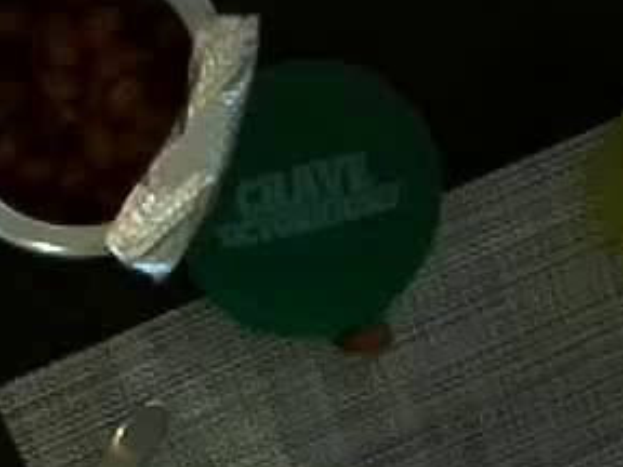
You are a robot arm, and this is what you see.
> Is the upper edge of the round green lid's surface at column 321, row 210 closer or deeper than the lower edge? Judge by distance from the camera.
Closer.
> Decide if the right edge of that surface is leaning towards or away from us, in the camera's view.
Away.
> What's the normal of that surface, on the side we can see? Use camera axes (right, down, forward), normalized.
[0.27, 0.21, -0.94]
